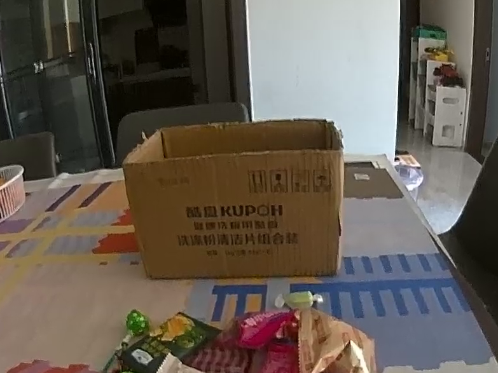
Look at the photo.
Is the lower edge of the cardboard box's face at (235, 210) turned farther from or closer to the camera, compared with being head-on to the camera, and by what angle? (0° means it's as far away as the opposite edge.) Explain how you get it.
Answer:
Normal (right, down, forward): x=-0.11, y=0.39, z=-0.91
Result: farther by 27 deg
